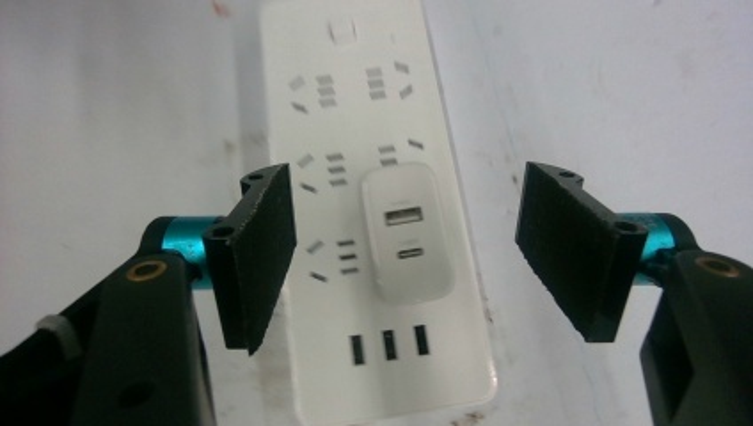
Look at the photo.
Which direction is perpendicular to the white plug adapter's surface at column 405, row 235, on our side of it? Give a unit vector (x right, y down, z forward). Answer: (-0.03, -0.22, -0.97)
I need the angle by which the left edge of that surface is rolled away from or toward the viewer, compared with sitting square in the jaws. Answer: away from the viewer by 2 degrees
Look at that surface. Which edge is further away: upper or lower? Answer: the upper edge
